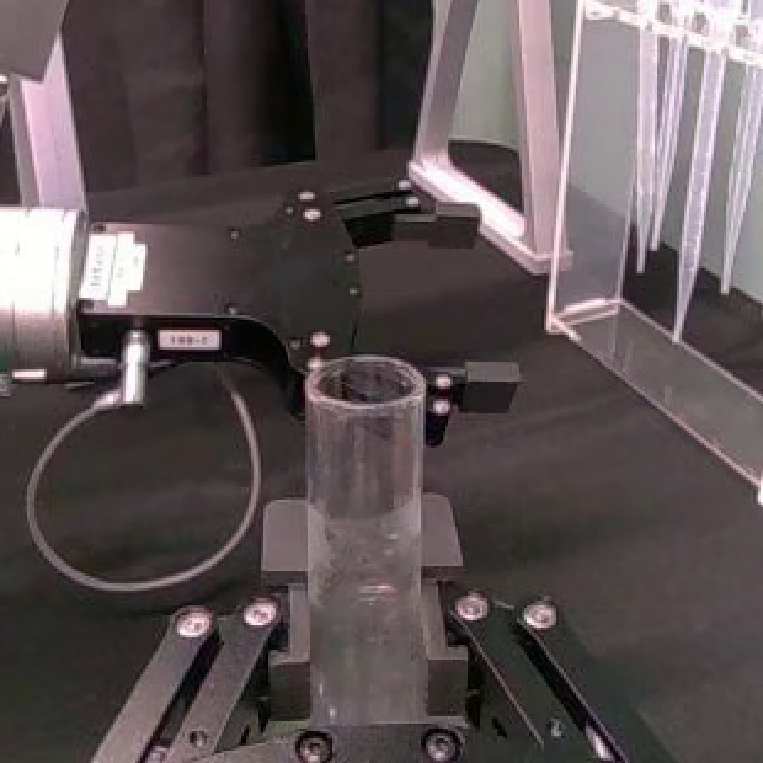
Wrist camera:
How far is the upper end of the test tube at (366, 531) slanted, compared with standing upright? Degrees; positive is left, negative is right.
0
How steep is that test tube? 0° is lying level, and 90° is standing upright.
68 degrees
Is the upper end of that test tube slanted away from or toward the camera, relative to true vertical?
away
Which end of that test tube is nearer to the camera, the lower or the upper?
upper
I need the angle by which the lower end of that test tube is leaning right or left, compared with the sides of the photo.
0 degrees
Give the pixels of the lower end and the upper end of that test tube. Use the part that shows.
(368, 725) and (365, 358)
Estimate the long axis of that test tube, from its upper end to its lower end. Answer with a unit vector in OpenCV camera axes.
[0.00, 0.98, 0.22]
